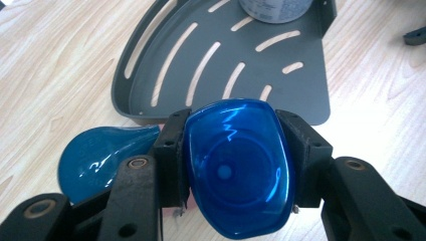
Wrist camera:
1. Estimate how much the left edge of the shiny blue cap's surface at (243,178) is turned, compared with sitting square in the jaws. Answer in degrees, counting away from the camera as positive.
5
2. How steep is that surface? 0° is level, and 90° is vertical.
1 deg.
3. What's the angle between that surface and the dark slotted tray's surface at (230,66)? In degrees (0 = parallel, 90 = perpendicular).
1 deg.
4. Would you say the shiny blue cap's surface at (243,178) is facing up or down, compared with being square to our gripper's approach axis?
Up.
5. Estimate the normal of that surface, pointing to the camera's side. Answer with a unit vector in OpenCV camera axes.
(-0.09, -0.22, -0.97)
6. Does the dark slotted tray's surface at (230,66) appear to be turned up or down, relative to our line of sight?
Up.
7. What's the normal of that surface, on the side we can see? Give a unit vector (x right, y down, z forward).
(-0.09, -0.23, -0.97)
